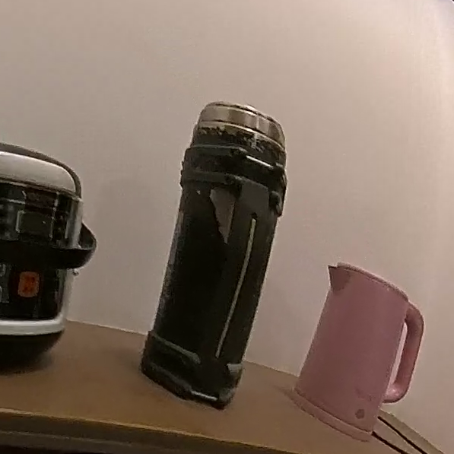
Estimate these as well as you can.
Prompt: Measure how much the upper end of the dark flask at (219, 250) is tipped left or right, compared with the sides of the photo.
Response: right by 10°

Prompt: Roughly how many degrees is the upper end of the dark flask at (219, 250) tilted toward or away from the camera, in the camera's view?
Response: away by 5°

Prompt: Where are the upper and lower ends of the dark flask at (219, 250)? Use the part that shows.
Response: (238, 104) and (186, 397)

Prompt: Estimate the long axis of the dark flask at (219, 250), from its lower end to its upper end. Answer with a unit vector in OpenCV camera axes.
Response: [0.22, -0.97, 0.13]

